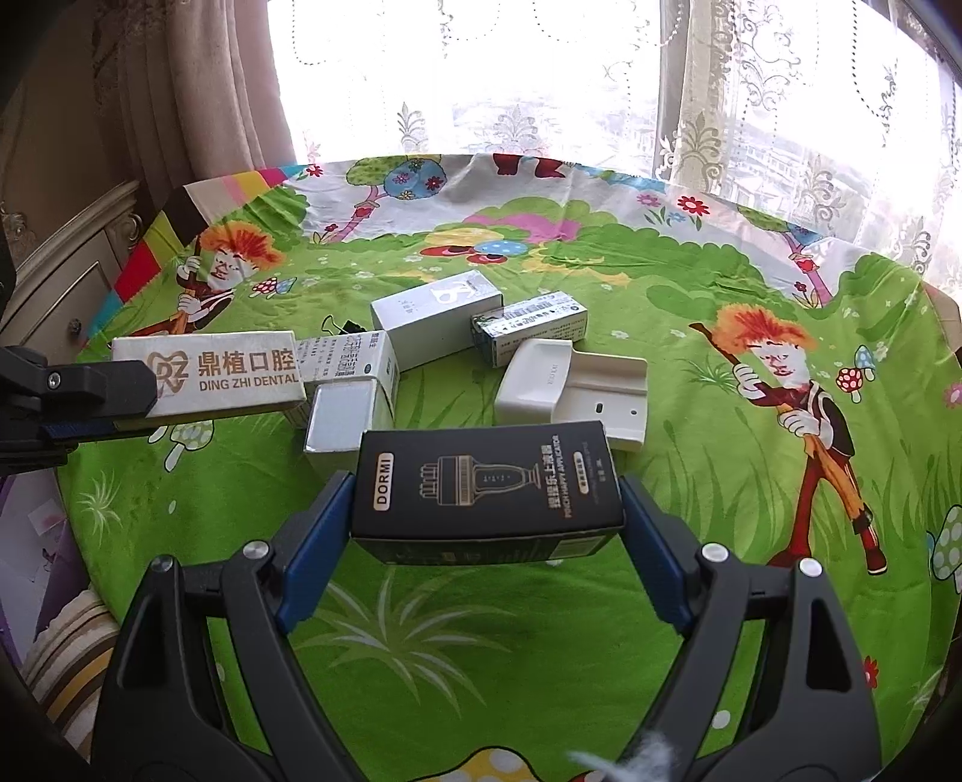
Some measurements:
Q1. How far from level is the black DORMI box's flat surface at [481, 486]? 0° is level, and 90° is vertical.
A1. 4°.

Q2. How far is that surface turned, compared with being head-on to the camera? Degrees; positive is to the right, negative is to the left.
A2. -1

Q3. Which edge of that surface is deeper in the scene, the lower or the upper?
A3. Upper.

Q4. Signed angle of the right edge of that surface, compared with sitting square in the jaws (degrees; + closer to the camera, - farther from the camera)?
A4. 1

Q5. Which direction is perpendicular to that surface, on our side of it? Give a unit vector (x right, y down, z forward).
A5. [-0.02, -0.63, -0.77]

